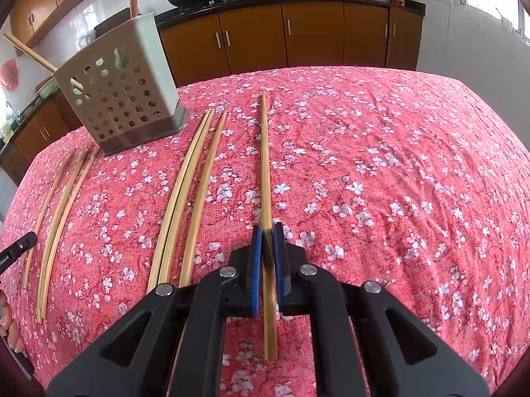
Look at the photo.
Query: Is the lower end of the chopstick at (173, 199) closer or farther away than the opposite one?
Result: Closer
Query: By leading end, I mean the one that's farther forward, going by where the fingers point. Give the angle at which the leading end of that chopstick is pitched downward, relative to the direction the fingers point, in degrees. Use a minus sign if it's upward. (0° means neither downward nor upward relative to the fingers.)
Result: -35
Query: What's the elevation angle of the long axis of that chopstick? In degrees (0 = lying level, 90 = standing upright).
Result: 0°
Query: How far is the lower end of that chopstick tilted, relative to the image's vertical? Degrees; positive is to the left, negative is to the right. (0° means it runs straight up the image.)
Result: 18
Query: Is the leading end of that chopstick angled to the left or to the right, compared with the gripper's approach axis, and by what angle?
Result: 1° right
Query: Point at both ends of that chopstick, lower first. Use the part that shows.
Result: (150, 293) and (210, 107)
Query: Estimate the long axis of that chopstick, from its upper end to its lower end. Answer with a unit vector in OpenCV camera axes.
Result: x=-0.03, y=0.82, z=-0.57
